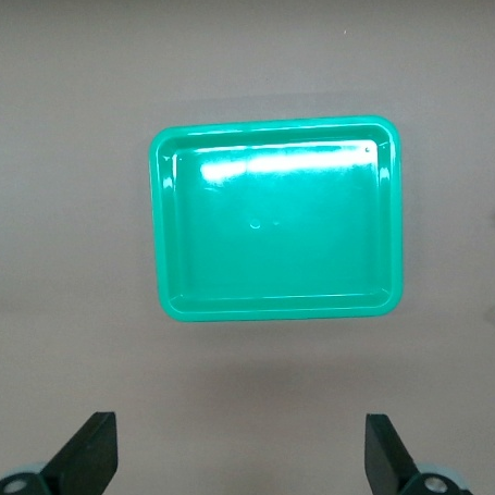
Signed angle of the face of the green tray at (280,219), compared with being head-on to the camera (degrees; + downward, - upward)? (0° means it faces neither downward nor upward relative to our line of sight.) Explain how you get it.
Normal (right, down, forward): x=-0.11, y=0.06, z=-0.99
Result: 0
